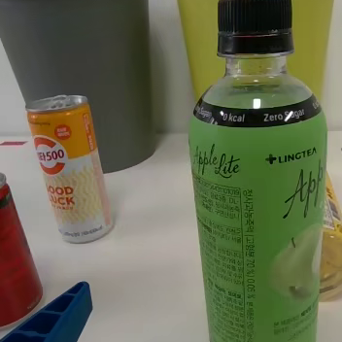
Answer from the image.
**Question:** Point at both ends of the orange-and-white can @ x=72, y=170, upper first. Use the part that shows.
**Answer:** x=55, y=96 and x=88, y=241

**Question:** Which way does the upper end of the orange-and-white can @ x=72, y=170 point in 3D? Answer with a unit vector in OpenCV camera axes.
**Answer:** x=-0.09, y=-0.92, z=-0.39

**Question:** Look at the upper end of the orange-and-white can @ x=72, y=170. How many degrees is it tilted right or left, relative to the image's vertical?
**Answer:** 13° left.

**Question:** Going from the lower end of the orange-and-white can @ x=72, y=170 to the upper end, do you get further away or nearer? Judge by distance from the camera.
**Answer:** Nearer.

